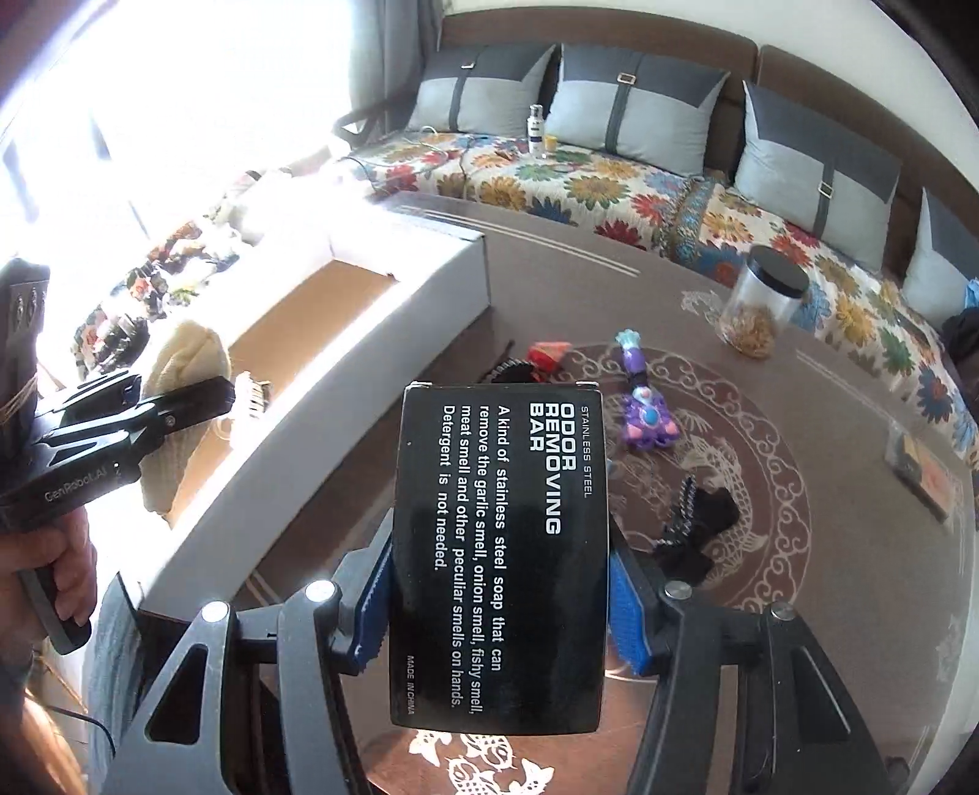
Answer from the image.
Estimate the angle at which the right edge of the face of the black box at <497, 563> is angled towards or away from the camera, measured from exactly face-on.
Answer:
2 degrees towards.
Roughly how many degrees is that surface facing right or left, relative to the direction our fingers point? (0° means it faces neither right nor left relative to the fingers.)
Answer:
3 degrees left.
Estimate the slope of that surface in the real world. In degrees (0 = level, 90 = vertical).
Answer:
11 degrees.
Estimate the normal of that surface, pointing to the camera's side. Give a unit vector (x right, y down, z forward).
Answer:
(-0.05, -0.42, -0.91)
